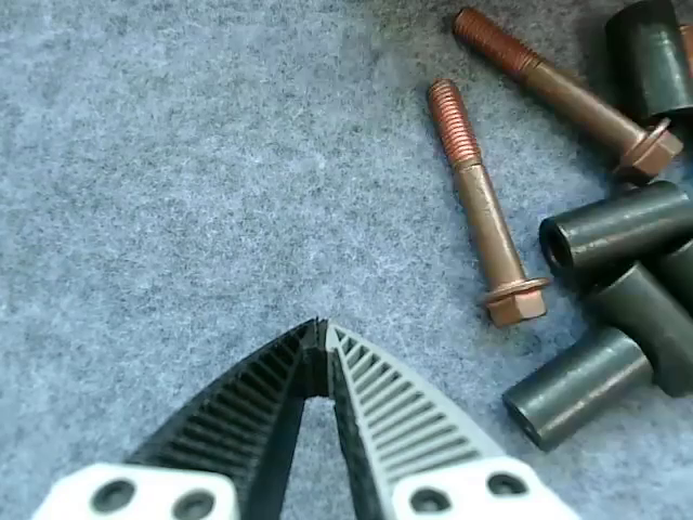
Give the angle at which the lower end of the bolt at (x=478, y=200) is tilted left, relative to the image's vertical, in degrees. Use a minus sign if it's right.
-19
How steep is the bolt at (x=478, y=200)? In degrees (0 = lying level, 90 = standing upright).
7 degrees
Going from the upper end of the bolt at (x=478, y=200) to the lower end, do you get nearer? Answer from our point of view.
yes
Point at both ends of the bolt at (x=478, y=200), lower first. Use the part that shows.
(x=521, y=321) and (x=436, y=79)
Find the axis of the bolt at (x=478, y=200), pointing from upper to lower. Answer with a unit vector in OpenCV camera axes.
[0.25, 0.94, -0.24]
